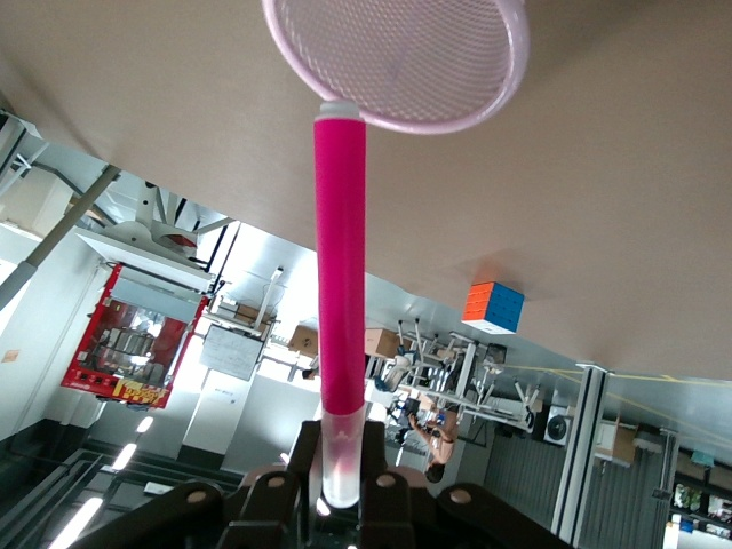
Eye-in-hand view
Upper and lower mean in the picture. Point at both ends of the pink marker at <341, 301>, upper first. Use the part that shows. <339, 103> and <343, 507>
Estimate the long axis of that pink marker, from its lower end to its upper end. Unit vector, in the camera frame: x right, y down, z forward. x=0.01, y=-0.95, z=-0.30
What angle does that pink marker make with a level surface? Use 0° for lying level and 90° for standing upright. 55°
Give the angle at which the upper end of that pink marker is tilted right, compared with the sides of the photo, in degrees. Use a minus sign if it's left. -1
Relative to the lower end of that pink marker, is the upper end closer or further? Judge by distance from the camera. closer
